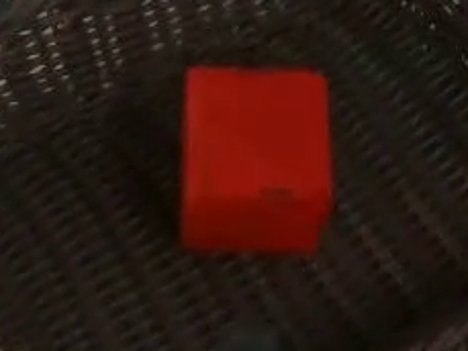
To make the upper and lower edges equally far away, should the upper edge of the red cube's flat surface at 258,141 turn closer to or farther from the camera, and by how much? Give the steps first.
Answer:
Normal (right, down, forward): [0.09, -0.42, -0.90]
Result: turn it 26 degrees closer to the camera
